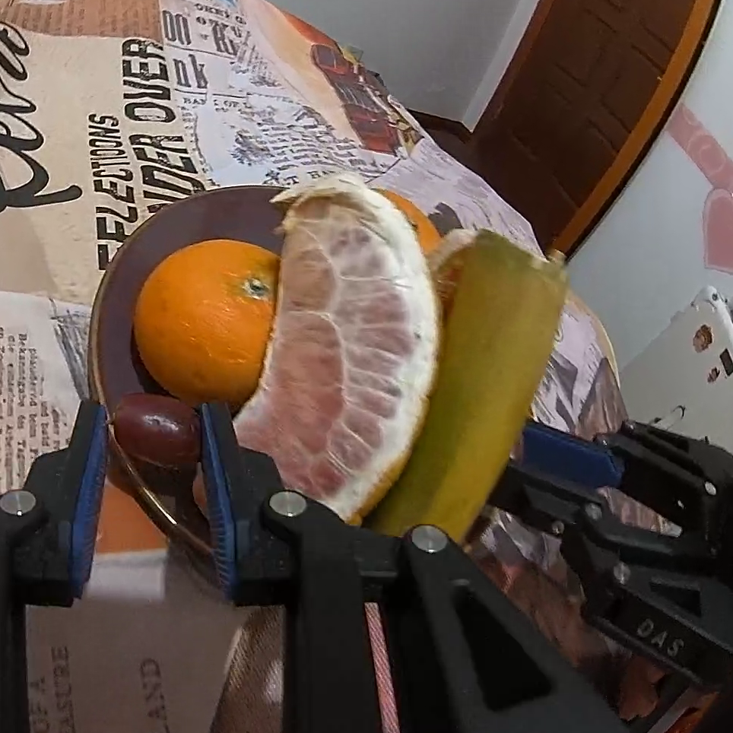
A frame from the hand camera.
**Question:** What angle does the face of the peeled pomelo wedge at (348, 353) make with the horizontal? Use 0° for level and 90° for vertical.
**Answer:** 49 degrees

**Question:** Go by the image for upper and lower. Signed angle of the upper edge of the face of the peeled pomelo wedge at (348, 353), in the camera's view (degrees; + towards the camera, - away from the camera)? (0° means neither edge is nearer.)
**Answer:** -7

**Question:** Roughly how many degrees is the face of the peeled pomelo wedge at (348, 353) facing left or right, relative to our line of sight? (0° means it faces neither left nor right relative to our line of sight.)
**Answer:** 7 degrees left

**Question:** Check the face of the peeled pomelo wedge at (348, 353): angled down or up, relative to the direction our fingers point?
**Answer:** up

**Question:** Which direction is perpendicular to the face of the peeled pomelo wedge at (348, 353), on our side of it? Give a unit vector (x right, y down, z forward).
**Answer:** x=-0.07, y=-0.09, z=-0.99

